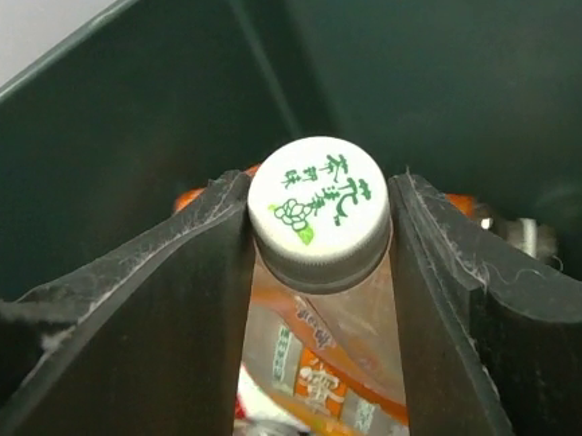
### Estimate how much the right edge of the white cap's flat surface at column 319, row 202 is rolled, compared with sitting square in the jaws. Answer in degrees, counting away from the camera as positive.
-6

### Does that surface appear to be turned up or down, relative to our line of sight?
up

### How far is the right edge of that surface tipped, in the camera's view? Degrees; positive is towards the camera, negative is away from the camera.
8

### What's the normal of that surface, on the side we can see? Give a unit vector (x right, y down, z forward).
(-0.17, -0.36, -0.92)

